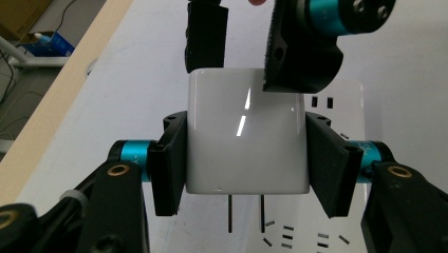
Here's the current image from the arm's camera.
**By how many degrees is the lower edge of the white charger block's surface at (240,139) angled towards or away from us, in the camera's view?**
away by 3 degrees

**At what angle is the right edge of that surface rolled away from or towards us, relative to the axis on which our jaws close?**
0 degrees

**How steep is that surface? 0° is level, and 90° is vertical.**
29 degrees

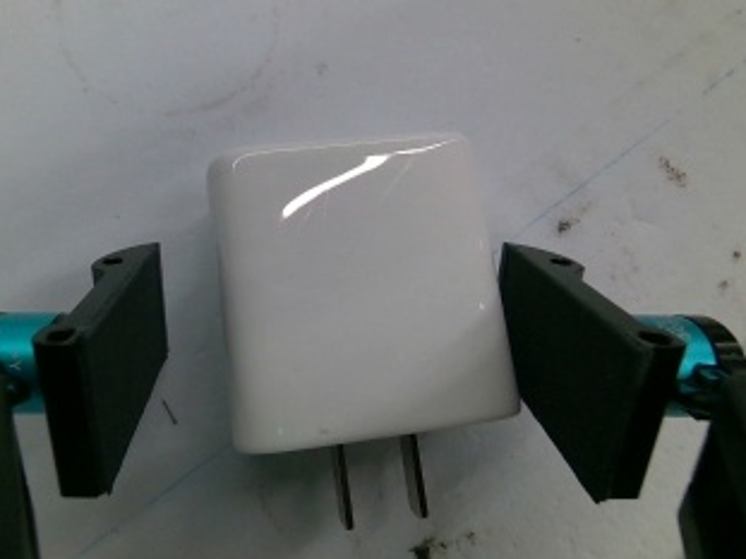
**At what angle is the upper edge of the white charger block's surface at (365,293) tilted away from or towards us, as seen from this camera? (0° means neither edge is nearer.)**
away by 8 degrees

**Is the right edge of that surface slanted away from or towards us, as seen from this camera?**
away

